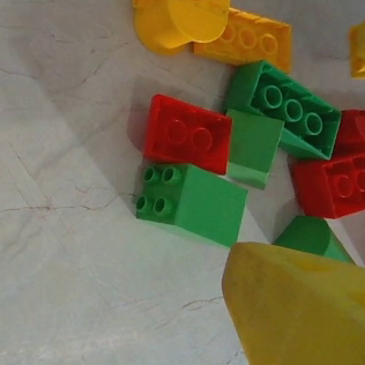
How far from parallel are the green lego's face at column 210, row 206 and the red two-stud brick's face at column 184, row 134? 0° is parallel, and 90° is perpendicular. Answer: 1°
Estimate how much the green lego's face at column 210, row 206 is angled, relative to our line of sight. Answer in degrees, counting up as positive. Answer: -3
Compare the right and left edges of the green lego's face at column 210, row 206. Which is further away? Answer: right
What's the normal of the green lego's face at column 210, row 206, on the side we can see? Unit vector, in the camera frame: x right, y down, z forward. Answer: x=0.62, y=0.00, z=-0.79
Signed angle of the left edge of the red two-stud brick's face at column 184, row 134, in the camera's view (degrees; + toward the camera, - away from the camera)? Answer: 39
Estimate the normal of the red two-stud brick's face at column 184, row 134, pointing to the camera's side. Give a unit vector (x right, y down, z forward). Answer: x=0.62, y=-0.01, z=-0.78
